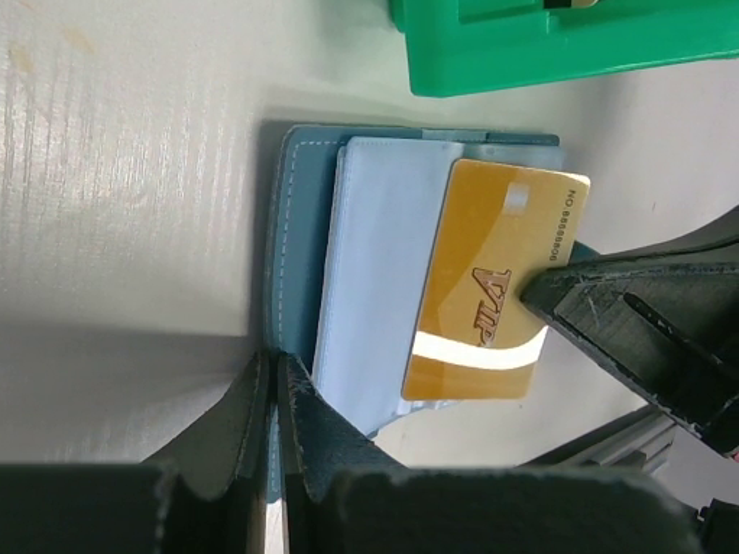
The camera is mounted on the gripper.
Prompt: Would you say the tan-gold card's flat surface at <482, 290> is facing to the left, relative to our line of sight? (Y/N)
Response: N

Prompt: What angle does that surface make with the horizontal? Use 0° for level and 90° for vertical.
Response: 25°

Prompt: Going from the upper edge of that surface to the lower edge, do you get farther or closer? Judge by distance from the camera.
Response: Farther

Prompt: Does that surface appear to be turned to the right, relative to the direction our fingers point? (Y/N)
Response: Y

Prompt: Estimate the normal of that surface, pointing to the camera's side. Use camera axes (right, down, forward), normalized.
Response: x=0.44, y=0.28, z=-0.85

